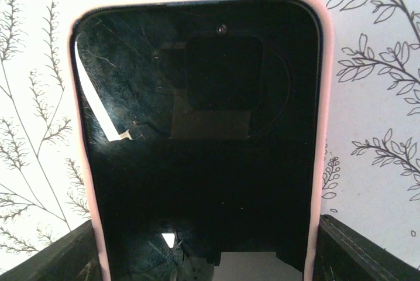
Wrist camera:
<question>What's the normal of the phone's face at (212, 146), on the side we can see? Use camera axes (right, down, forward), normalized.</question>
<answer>[0.00, 0.17, -0.98]</answer>
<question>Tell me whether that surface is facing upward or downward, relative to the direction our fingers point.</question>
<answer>Up.</answer>
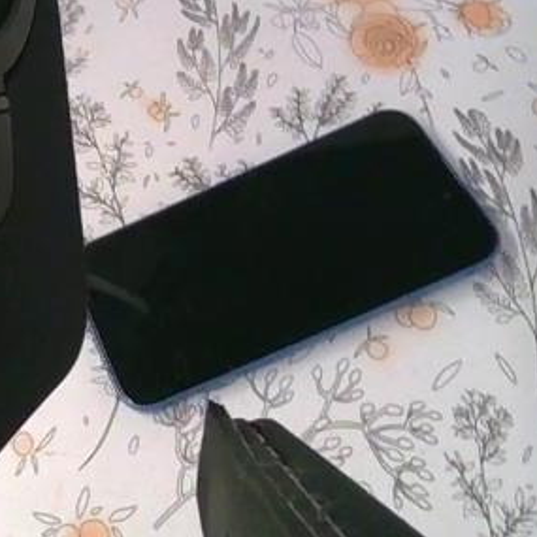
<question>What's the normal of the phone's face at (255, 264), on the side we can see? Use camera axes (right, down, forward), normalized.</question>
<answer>[-0.01, -0.35, -0.94]</answer>
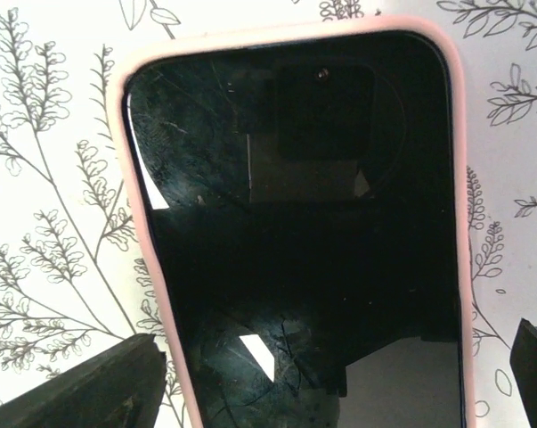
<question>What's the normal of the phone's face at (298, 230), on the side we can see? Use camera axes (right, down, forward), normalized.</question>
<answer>[-0.07, 0.25, -0.97]</answer>
